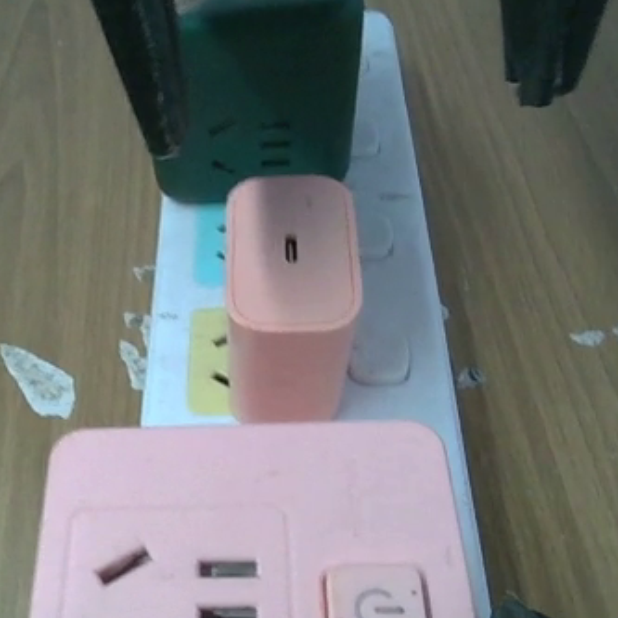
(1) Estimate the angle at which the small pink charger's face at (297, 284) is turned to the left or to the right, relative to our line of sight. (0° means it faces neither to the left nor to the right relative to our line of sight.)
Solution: 3° right
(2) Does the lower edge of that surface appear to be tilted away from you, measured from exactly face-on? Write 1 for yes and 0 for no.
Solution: 0
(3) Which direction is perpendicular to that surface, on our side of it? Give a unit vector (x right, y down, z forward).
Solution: (0.05, -0.60, -0.80)
